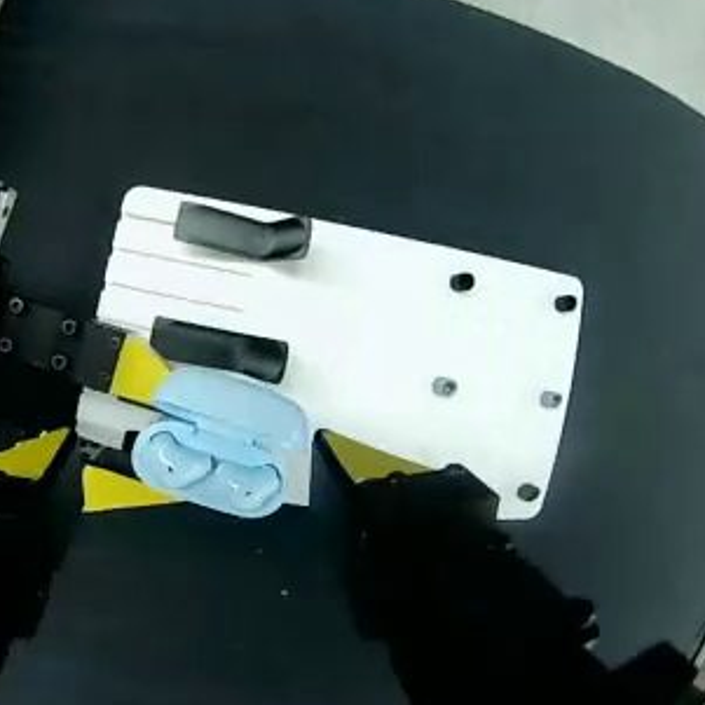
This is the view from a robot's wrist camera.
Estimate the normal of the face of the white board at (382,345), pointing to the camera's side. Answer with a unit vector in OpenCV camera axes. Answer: [0.23, 0.04, -0.97]
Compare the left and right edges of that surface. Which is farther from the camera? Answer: Right
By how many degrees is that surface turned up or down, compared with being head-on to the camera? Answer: 1° down
